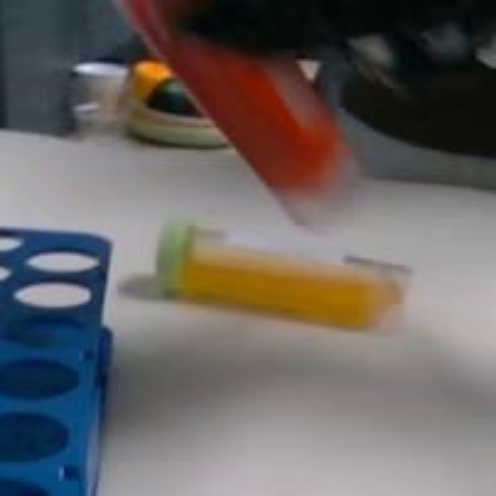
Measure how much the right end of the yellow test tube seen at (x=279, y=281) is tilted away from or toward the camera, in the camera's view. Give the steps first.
Ends: right (x=402, y=302); left (x=156, y=261)
Axis, left to right (right, down, forward): x=0.98, y=0.16, z=-0.11
Result: toward by 5°
